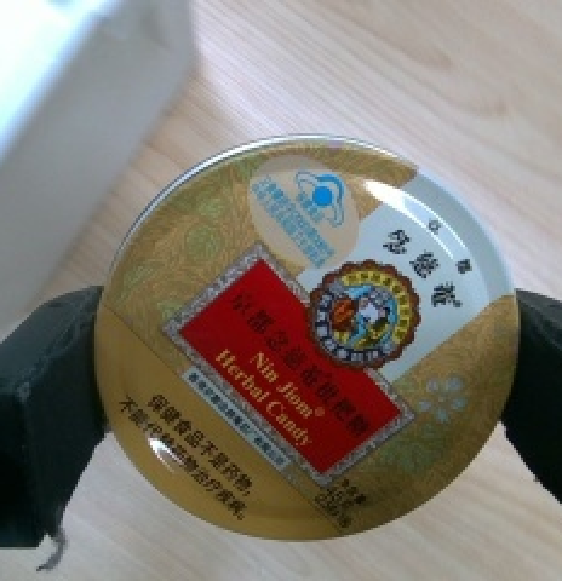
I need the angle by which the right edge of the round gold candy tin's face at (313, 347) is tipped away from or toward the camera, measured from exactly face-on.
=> Away by 7 deg.
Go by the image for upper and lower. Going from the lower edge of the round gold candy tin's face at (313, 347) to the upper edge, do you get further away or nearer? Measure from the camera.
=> Nearer.
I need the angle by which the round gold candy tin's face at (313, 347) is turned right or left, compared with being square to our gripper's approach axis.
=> Right by 1 deg.
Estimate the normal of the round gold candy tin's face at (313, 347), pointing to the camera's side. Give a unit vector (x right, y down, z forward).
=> [0.06, 0.20, -0.98]
